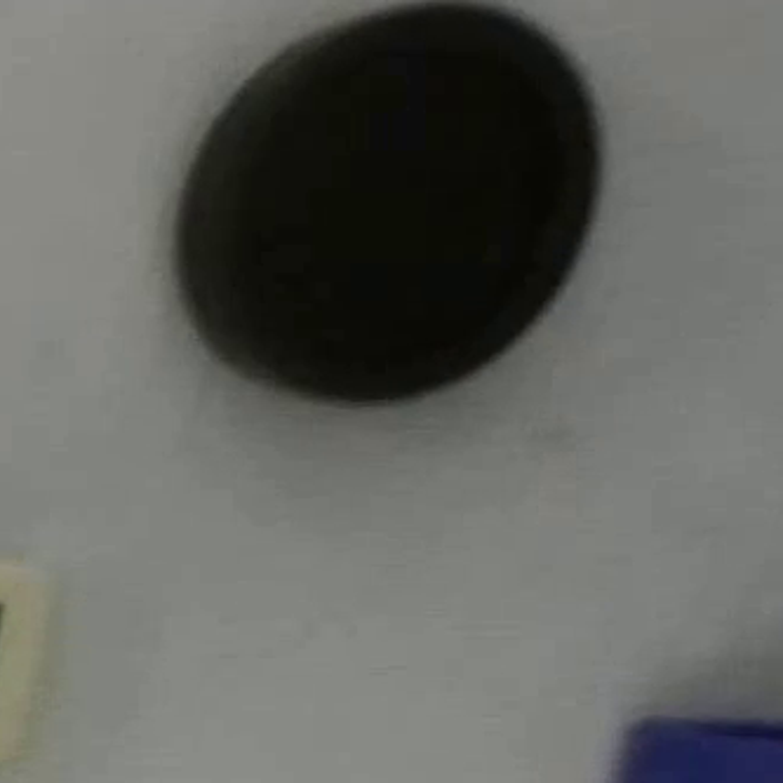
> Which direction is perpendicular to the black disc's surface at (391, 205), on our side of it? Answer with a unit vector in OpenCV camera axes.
[0.46, 0.12, -0.88]
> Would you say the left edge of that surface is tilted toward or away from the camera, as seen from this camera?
Toward
